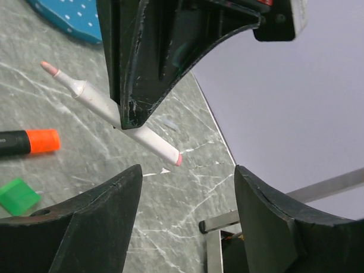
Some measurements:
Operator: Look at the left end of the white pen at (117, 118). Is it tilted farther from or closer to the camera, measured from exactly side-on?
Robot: Closer
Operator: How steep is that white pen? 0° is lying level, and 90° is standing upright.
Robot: 9 deg
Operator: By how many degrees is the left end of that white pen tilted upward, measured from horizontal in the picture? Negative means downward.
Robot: 36
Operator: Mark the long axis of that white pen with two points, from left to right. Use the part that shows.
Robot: (41, 63) and (180, 163)
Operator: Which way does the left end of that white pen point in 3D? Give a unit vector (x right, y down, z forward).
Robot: x=-0.58, y=-0.50, z=-0.65
